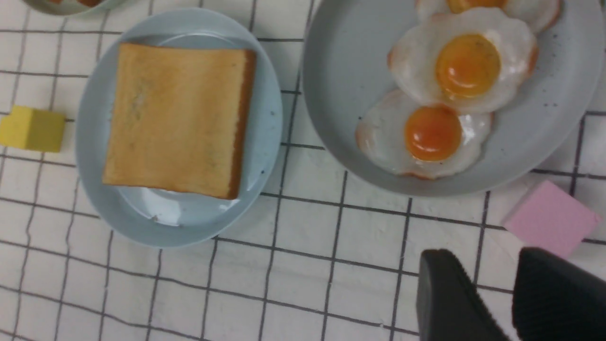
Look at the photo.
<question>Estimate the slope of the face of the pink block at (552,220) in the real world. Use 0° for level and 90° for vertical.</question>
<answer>1 deg.</answer>
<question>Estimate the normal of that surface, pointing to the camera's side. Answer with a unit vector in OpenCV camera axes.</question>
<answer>[-0.35, -0.07, -0.93]</answer>
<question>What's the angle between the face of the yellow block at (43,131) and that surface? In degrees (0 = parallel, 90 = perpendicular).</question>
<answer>89 deg.</answer>
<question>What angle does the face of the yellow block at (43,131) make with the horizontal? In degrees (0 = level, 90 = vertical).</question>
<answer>87 deg.</answer>
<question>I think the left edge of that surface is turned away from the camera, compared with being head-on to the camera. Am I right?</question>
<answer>No.</answer>
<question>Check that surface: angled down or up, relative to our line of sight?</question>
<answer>Down.</answer>
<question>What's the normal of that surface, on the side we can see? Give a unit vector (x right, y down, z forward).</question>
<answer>[0.91, 0.17, -0.38]</answer>
